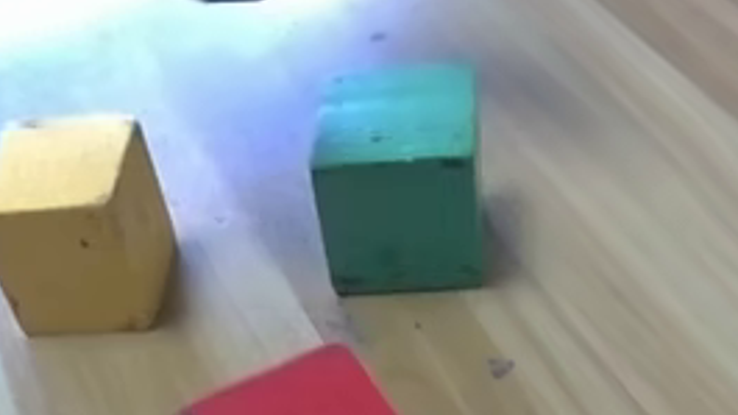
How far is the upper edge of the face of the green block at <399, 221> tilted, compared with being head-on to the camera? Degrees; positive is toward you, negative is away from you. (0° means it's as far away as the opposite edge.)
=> 35
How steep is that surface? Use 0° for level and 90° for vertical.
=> 89 degrees
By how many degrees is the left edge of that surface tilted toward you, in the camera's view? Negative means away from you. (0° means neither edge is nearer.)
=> -3
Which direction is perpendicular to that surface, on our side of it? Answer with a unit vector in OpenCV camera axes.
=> [-0.06, 0.57, -0.82]
